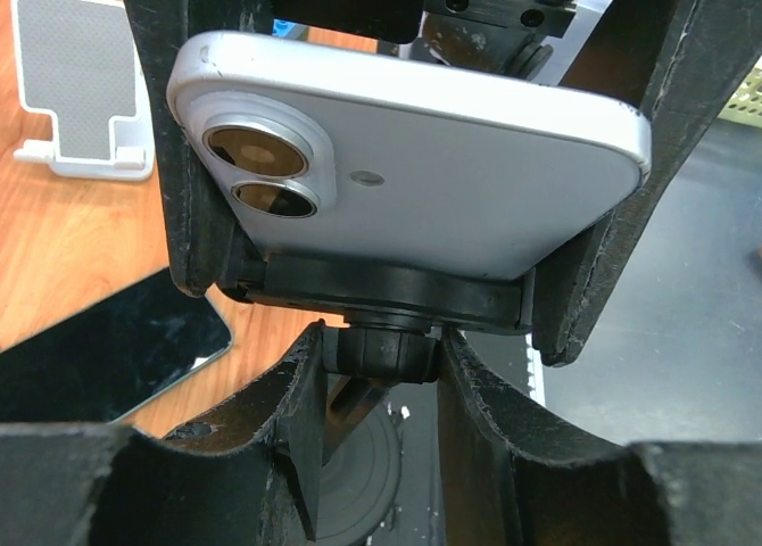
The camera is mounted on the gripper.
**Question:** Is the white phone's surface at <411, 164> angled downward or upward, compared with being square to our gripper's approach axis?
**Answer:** downward

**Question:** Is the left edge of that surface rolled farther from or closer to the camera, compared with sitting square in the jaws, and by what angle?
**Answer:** 6 degrees farther from the camera

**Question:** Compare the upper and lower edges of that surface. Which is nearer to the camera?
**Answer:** the upper edge

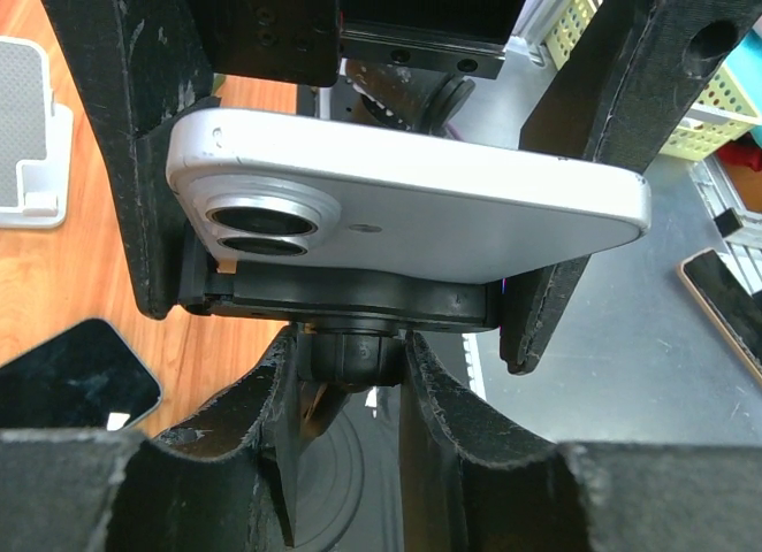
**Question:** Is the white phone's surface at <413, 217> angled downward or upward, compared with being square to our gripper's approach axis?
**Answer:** downward

